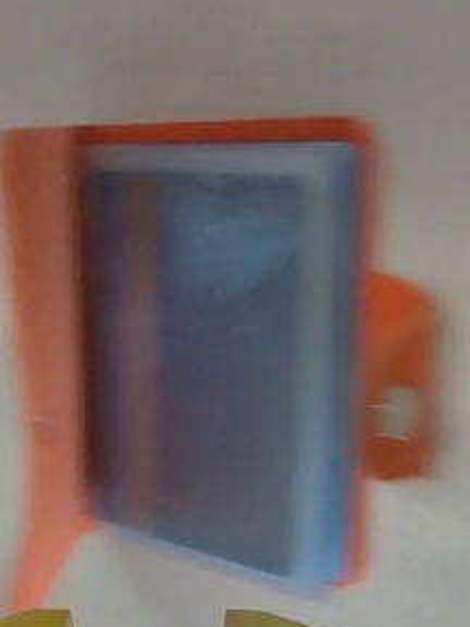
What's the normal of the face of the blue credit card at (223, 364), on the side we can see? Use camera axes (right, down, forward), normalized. x=-0.47, y=0.16, z=-0.87
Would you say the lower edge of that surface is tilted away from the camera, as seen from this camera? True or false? true
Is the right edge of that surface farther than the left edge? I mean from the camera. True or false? false
